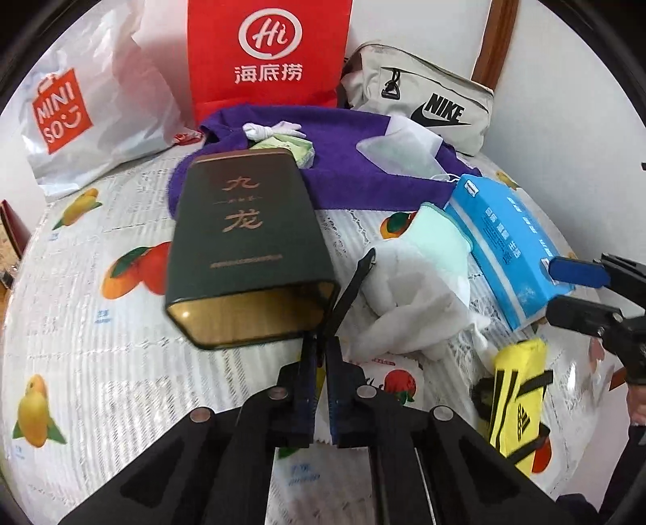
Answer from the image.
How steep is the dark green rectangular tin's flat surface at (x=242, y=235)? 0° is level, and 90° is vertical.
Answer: 1 degree
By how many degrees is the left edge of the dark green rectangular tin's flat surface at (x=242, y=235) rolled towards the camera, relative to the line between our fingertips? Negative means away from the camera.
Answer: 7
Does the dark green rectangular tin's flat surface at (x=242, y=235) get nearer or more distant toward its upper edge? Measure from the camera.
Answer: More distant
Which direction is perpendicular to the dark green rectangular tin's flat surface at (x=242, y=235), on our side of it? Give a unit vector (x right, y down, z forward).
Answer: [0.14, -0.60, -0.78]
